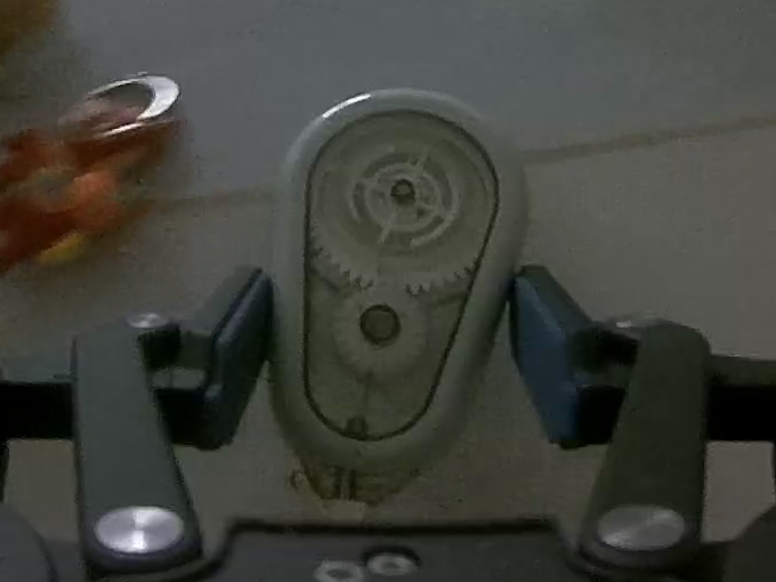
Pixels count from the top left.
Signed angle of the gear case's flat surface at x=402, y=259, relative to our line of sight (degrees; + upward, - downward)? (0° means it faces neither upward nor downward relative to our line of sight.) 19
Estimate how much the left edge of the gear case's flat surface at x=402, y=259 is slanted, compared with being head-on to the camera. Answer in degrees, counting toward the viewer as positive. 0
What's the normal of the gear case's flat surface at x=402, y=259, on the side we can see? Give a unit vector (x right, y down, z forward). x=-0.01, y=-0.29, z=-0.96
